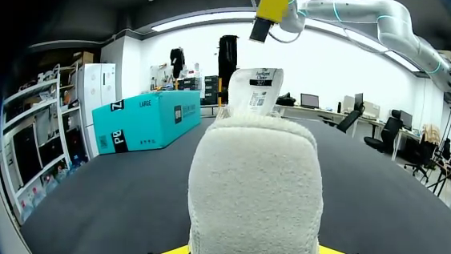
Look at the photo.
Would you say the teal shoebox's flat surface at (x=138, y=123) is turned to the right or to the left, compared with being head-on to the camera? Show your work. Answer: Normal (right, down, forward): x=-0.10, y=0.20, z=-0.97
Result: left
